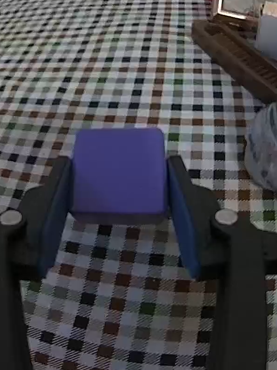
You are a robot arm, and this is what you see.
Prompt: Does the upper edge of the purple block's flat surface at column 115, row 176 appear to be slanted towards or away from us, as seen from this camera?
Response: Away.

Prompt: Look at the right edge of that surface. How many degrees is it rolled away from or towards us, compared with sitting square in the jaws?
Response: Towards by 7°.

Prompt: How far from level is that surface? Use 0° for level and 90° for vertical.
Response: 12°.

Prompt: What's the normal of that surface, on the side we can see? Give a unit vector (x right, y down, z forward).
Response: x=-0.05, y=-0.26, z=-0.97

